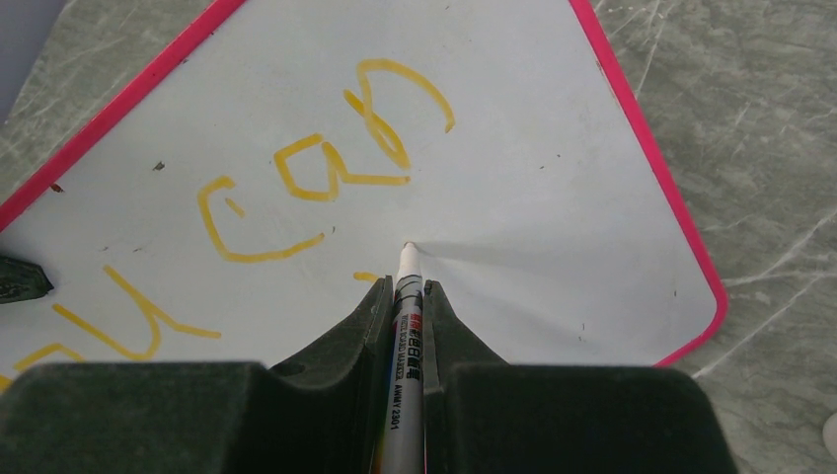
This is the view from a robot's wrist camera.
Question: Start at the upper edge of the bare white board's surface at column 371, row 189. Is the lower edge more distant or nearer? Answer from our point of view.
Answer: More distant

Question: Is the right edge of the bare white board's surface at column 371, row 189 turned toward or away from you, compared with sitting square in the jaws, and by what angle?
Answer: 9° away from me

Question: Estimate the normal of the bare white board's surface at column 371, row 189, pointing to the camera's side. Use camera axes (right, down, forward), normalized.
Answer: [0.13, 0.44, -0.89]

